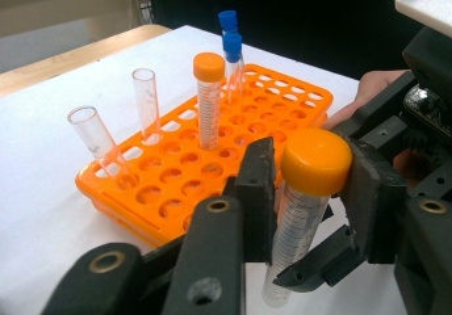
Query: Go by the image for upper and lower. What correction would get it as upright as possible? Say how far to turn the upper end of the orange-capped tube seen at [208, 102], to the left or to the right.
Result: turn it 5 degrees left
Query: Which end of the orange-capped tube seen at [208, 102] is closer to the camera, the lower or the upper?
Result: upper
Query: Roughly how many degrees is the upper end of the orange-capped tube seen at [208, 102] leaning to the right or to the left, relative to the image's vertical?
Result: 1 degree right
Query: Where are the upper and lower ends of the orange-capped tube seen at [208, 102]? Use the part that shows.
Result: [209, 53] and [207, 148]
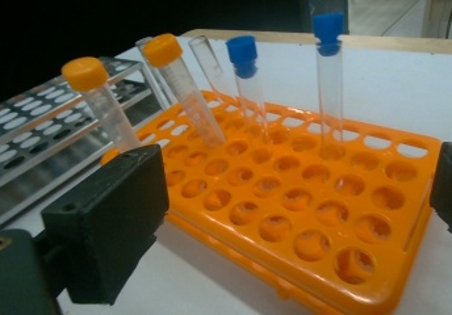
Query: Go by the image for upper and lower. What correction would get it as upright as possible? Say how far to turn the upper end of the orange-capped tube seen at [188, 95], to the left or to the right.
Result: turn it 6 degrees right
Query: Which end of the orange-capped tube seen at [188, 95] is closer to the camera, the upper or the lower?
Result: upper
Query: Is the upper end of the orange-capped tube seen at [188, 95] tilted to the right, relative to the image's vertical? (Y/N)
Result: N
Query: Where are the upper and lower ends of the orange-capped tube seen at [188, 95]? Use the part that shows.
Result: [154, 38] and [217, 145]
